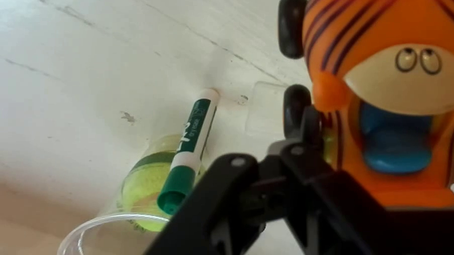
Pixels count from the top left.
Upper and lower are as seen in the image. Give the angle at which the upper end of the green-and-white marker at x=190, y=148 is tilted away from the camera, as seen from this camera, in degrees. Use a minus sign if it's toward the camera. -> 51
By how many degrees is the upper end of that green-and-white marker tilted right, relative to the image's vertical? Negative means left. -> 20
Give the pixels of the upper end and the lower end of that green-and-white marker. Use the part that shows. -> x=212, y=89 and x=166, y=213
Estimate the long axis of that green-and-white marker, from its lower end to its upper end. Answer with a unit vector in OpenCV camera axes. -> x=0.13, y=-0.58, z=0.81
